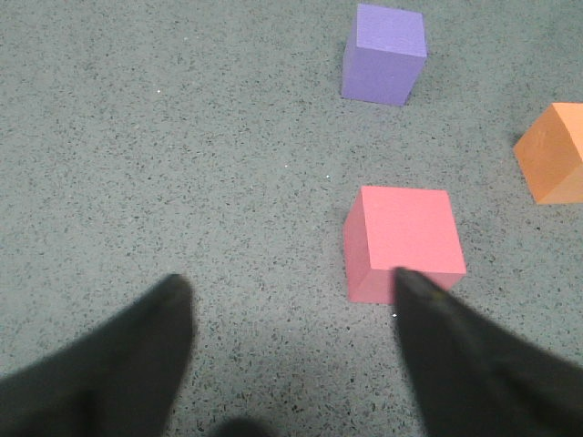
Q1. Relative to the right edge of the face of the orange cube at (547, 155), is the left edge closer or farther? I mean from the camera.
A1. farther

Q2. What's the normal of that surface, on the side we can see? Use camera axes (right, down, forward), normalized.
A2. x=-0.99, y=0.02, z=-0.12

